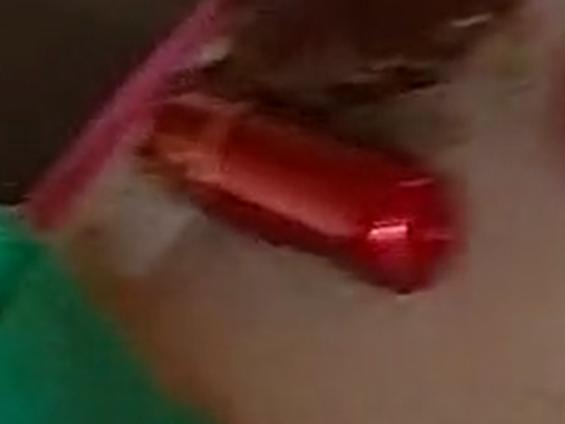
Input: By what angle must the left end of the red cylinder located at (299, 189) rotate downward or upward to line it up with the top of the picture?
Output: turn it downward by 23°
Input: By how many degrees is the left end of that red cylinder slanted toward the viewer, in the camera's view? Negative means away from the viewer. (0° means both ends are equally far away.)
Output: -41
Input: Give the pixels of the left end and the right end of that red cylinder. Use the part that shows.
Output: (147, 123) and (453, 252)
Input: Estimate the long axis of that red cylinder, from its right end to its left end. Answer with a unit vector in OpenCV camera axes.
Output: (-0.70, -0.30, 0.65)
